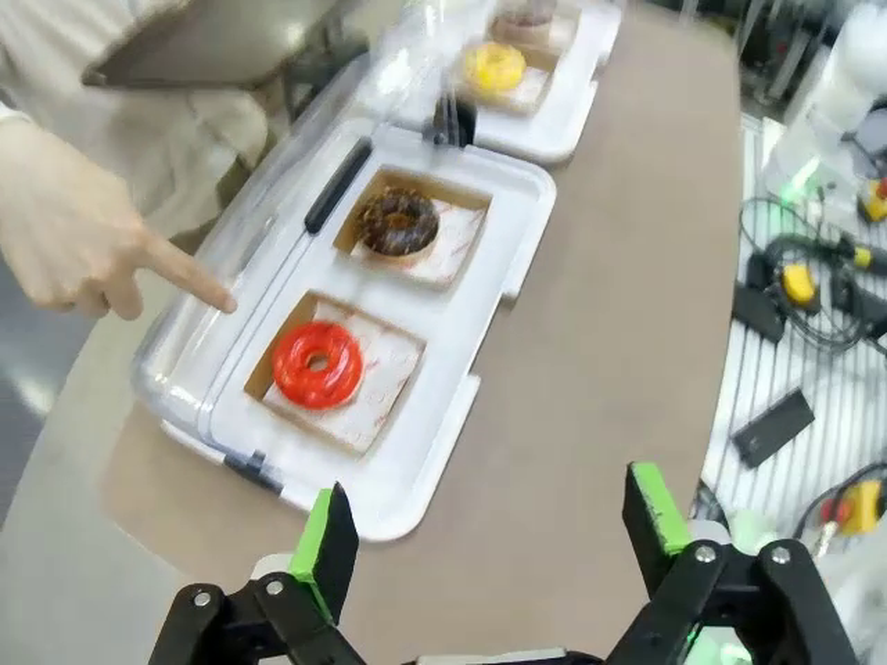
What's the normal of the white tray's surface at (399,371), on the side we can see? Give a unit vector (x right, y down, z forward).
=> (-0.02, -0.40, -0.92)
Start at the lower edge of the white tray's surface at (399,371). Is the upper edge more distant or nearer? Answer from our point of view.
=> More distant.
